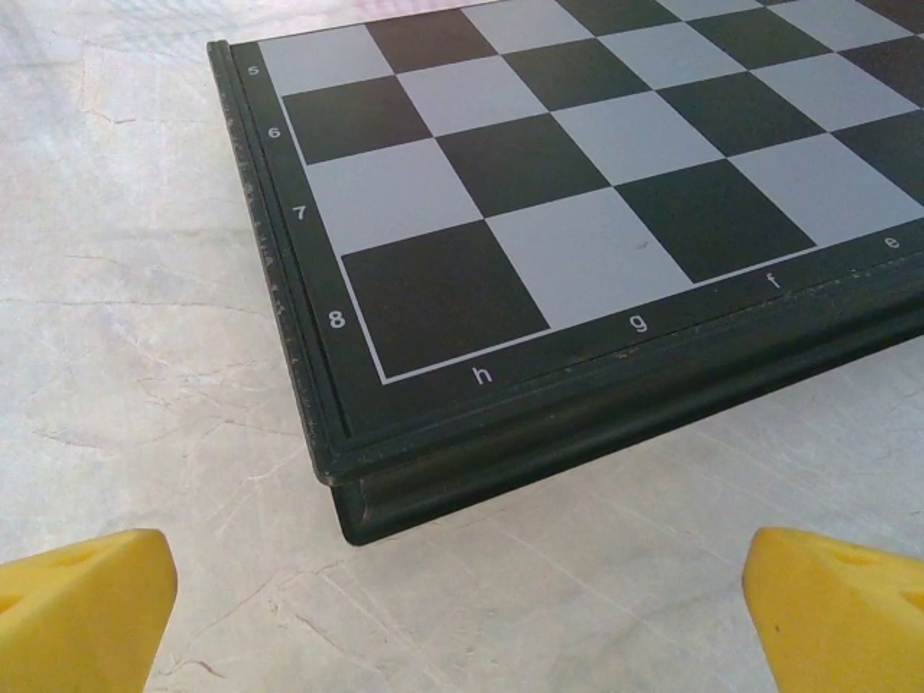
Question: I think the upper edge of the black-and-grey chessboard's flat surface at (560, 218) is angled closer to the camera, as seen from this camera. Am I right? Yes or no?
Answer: no

